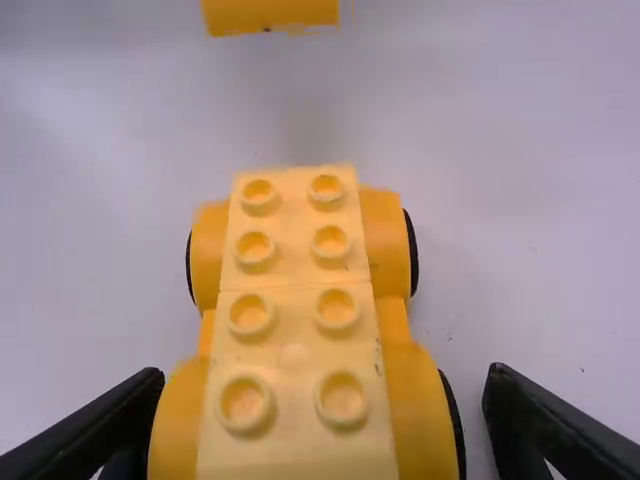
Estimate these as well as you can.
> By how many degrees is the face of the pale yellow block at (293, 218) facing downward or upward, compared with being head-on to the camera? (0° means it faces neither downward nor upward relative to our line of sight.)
41 deg up
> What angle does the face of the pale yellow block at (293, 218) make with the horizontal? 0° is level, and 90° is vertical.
2 deg
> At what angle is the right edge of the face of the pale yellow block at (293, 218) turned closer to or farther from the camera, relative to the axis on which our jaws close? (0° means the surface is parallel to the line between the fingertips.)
0 deg
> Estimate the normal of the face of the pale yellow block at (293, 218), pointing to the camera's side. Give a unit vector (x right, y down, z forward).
(-0.03, -0.61, -0.79)
